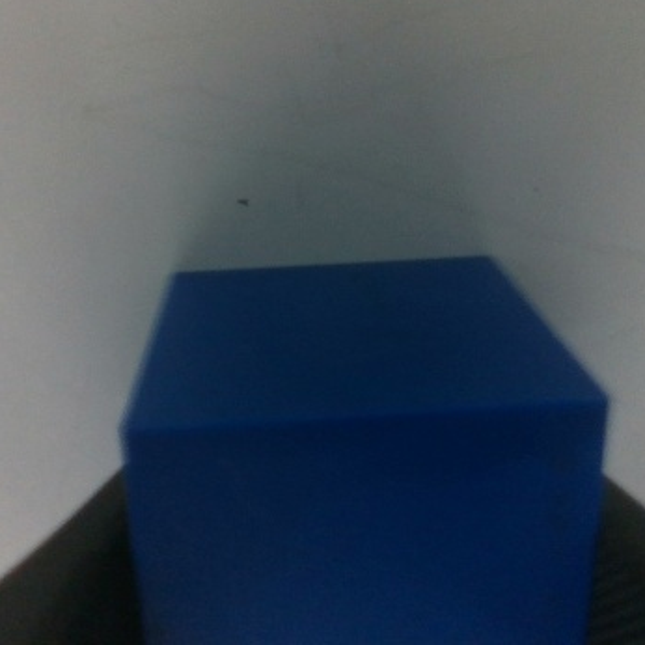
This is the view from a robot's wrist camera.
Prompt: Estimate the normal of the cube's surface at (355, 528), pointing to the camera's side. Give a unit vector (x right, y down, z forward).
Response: x=0.06, y=0.34, z=-0.94

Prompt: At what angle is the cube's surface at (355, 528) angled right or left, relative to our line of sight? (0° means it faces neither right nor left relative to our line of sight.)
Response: Right by 6°.

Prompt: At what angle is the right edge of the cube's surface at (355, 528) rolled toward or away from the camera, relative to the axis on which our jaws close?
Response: Away by 3°.

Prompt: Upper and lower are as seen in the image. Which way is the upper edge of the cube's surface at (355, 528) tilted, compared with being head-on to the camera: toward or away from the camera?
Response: Toward.

